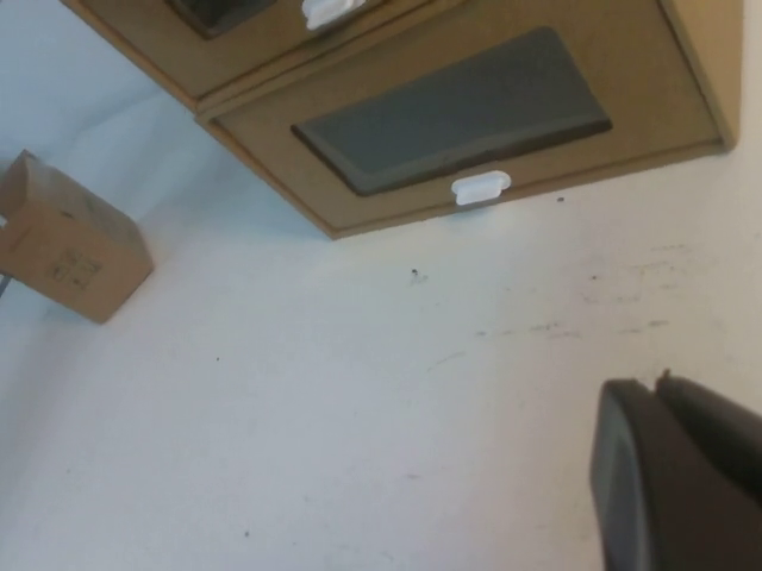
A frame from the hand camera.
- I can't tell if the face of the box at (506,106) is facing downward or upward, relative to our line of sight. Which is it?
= Down.
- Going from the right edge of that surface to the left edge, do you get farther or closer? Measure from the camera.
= Farther.
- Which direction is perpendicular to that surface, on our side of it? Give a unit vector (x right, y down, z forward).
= x=-0.30, y=0.86, z=-0.42
